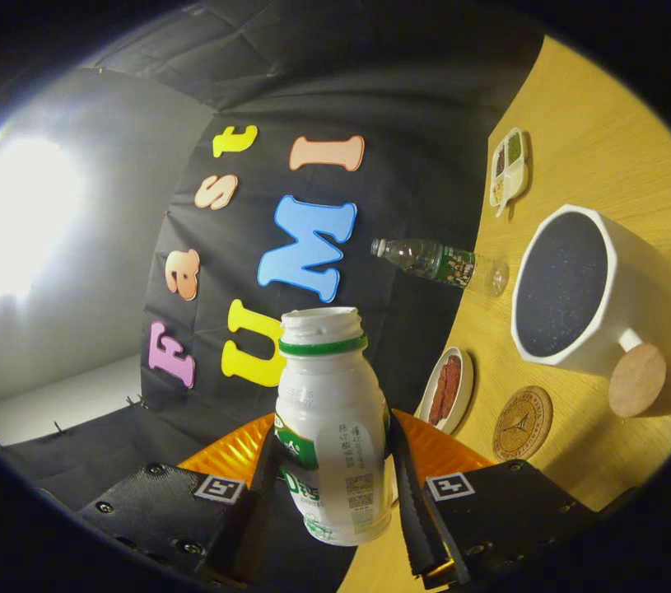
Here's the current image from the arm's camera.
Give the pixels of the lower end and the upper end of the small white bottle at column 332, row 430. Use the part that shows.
column 343, row 547 and column 324, row 307
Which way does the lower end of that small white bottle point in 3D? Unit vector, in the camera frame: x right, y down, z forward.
x=0.05, y=0.99, z=-0.14
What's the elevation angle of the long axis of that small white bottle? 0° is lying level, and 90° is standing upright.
21 degrees
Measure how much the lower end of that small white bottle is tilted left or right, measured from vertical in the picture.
right by 5 degrees
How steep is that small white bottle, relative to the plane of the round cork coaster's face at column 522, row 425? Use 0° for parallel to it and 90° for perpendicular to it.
21 degrees
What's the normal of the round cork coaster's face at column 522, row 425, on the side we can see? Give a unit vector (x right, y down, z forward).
x=-0.95, y=-0.29, z=0.15
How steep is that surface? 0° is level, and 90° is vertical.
0 degrees
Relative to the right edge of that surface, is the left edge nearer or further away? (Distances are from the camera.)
further away
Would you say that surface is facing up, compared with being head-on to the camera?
yes
